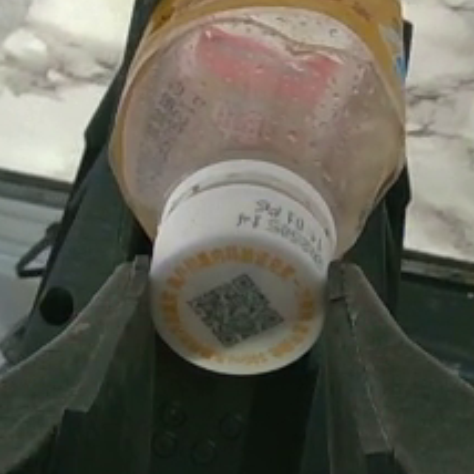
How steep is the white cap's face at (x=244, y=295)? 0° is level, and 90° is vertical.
32°
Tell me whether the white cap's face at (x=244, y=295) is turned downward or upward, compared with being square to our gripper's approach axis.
Up
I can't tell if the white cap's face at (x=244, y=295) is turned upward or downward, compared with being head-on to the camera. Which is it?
Down
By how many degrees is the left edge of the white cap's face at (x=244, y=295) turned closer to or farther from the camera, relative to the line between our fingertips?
Farther by 1°
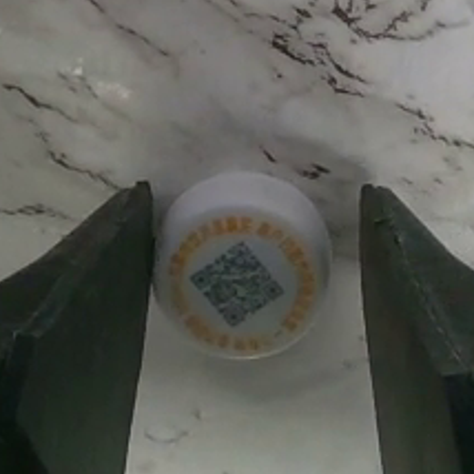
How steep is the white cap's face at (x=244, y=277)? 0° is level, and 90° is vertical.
4°
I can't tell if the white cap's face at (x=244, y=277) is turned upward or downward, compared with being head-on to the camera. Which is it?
Down
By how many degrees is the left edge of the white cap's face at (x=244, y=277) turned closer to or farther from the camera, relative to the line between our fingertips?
Closer by 1°
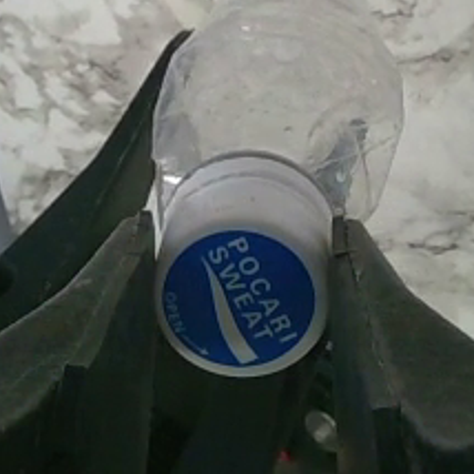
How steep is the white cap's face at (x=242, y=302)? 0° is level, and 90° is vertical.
33°
